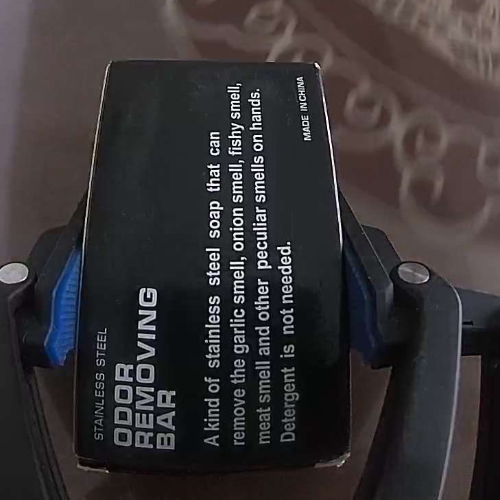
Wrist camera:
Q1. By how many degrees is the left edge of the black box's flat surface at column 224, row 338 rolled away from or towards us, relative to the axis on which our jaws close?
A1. away from us by 2 degrees

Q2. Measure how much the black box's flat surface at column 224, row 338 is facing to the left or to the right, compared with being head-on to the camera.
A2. to the right by 1 degree

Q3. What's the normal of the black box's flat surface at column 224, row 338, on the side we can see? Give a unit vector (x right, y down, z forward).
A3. [0.06, -0.34, -0.94]

